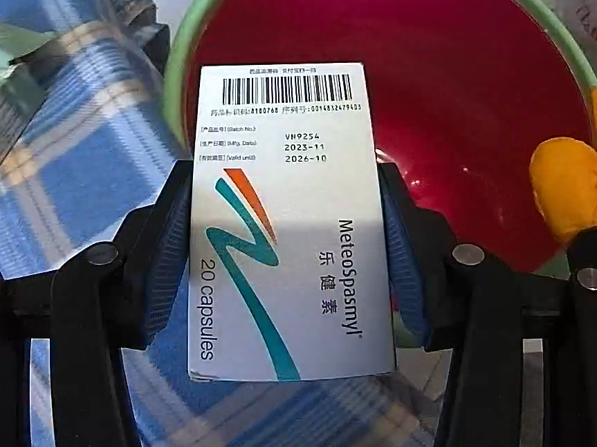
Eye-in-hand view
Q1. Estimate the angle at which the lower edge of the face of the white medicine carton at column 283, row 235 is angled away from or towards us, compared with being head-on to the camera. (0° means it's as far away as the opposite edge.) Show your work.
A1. Normal (right, down, forward): (0.04, -0.18, -0.98)
Result: towards by 9 deg

